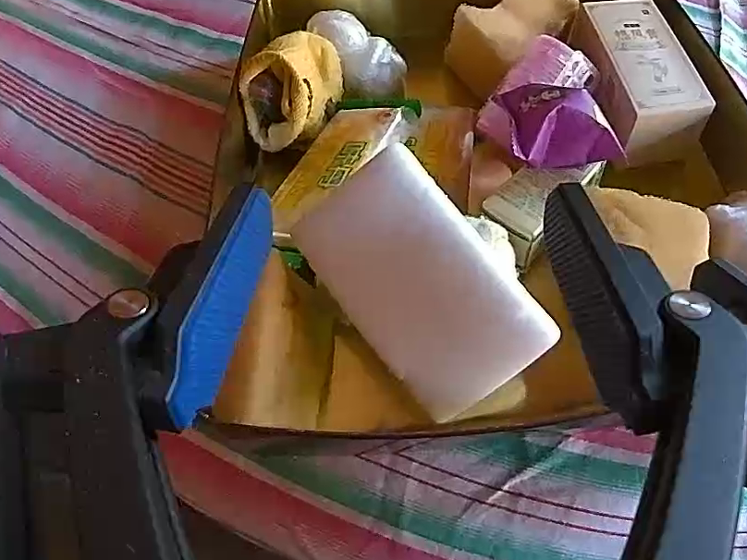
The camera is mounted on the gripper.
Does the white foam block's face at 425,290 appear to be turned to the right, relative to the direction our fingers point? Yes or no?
no
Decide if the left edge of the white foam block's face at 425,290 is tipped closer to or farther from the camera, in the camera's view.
farther
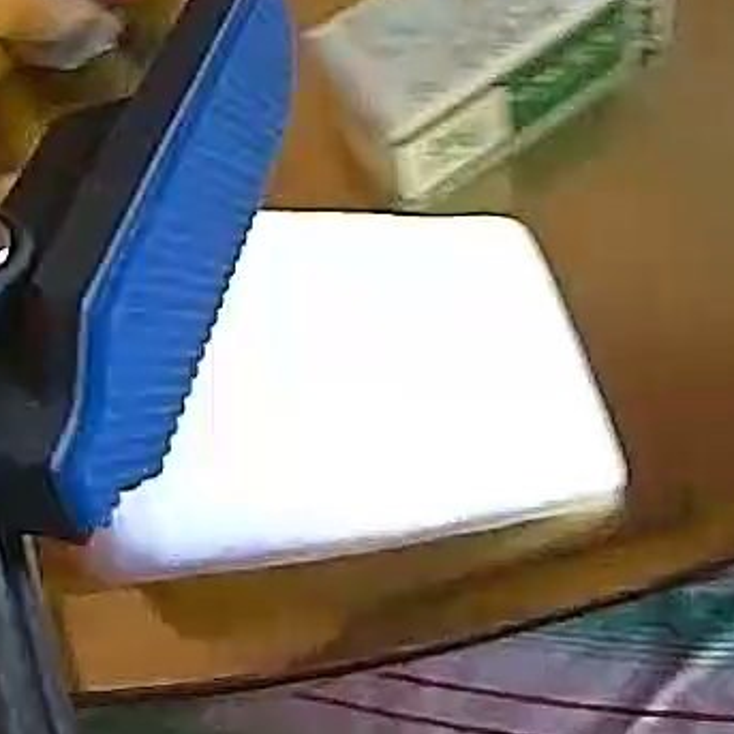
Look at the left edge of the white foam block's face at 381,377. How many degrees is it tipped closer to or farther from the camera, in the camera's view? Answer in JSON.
{"direction": "closer", "degrees": 40}
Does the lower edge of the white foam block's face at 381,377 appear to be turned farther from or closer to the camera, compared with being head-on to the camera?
closer
